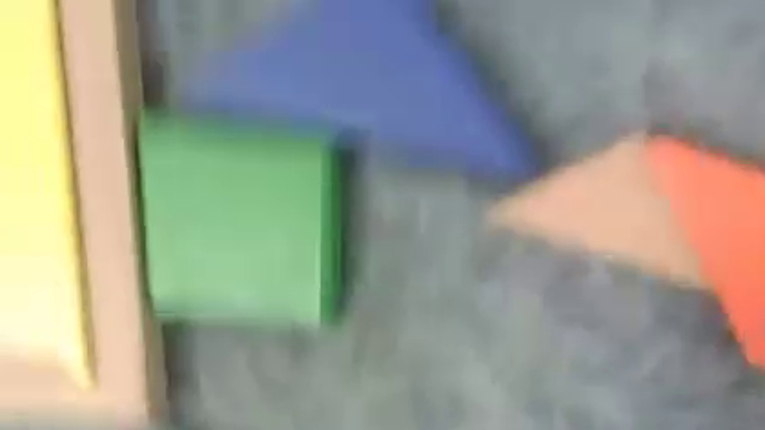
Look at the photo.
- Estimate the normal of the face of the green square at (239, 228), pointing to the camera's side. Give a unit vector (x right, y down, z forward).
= (-0.21, 0.04, -0.98)
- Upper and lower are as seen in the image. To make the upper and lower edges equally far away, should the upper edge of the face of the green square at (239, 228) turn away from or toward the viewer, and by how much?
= Turn it 4° away from the viewer.
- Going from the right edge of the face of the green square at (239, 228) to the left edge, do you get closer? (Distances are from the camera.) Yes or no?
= No.
